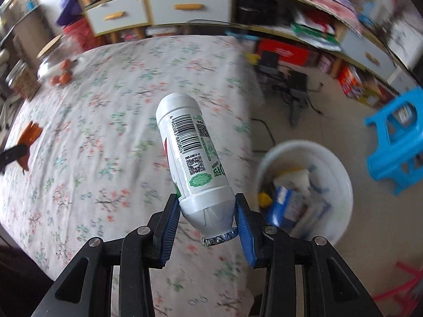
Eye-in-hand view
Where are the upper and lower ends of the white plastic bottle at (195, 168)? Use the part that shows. (171, 93) and (222, 243)
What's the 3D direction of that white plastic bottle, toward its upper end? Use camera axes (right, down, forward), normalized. x=-0.34, y=-0.90, z=0.28
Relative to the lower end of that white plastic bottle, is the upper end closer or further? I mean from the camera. further
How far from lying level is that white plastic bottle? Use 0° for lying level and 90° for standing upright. 4 deg
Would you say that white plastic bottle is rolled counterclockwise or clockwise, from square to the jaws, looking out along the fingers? counterclockwise
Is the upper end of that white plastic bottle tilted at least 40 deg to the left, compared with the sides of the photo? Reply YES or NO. NO
